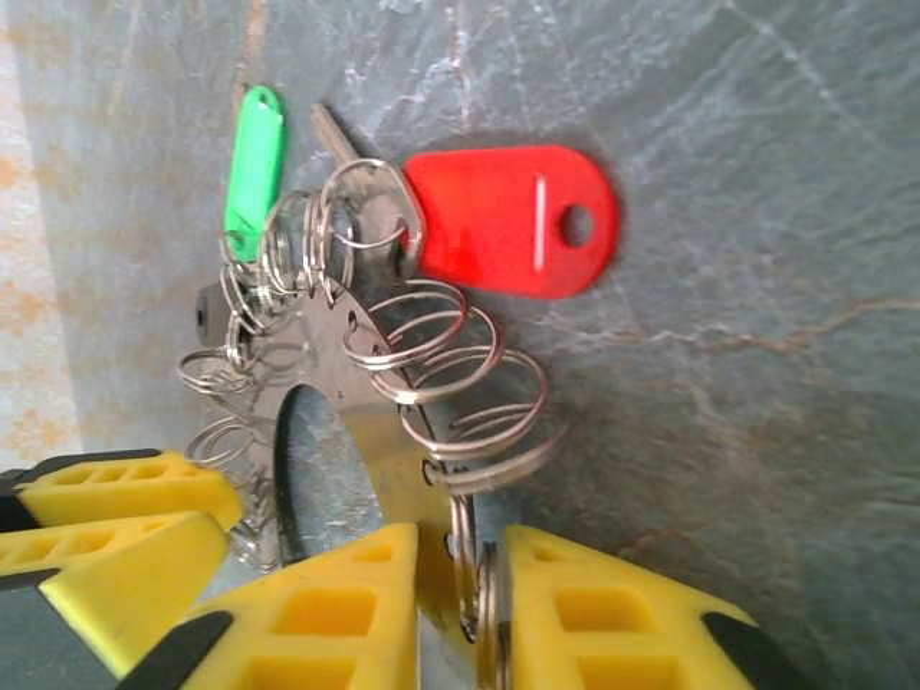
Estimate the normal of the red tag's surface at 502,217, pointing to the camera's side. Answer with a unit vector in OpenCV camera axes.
x=-0.71, y=0.12, z=-0.69
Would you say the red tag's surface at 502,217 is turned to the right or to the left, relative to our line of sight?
Left.
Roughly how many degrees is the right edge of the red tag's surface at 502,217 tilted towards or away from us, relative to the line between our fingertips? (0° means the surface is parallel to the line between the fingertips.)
Towards by 45°.
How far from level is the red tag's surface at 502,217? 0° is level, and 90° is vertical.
4°.
